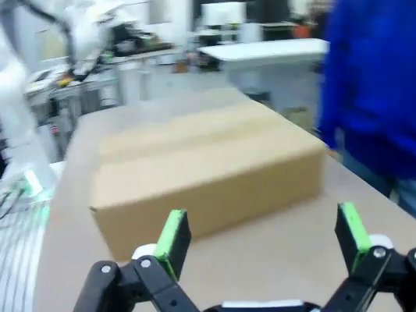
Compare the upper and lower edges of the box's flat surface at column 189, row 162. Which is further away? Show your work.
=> Normal (right, down, forward): (-0.11, -0.87, -0.49)
Result: The upper edge.
